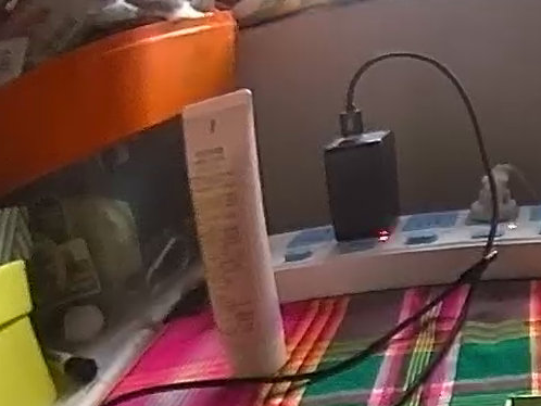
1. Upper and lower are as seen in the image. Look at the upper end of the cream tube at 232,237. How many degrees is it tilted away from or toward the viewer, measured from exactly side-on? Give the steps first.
Ends: upper 215,97; lower 263,377
Axis, lower to upper (right, down, forward): [-0.20, -0.97, -0.13]
Result: toward by 10°
